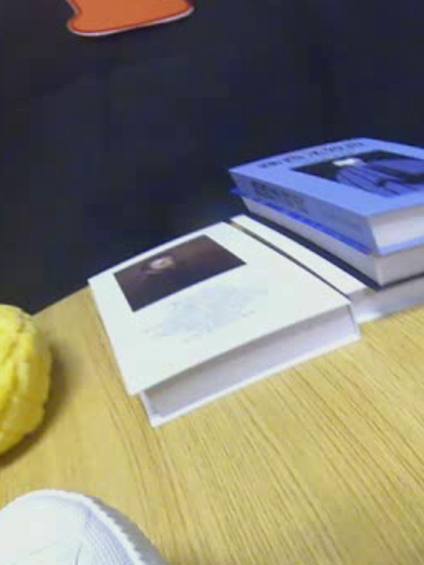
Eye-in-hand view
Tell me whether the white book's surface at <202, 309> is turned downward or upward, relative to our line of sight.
up
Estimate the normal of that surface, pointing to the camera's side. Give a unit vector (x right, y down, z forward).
(-0.37, -0.83, -0.41)
